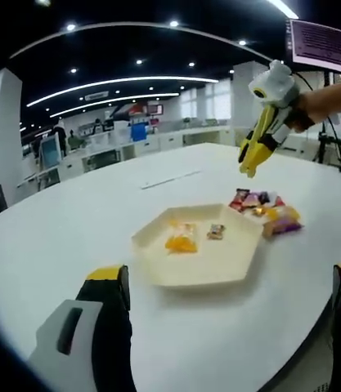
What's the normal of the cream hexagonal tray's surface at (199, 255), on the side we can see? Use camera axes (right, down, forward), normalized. (-0.14, -0.90, -0.42)
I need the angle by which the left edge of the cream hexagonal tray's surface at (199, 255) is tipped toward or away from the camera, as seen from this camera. away from the camera by 7°
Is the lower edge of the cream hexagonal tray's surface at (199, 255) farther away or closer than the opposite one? closer
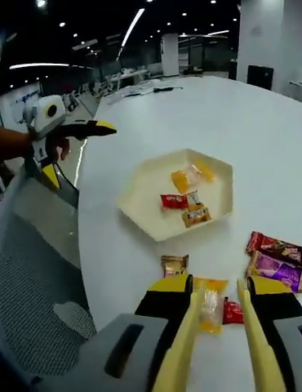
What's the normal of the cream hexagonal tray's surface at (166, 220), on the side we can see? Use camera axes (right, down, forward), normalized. (-0.27, -0.68, -0.68)
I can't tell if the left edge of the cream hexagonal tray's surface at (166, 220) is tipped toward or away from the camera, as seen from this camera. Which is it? away from the camera
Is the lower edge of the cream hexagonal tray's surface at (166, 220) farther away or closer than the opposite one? closer
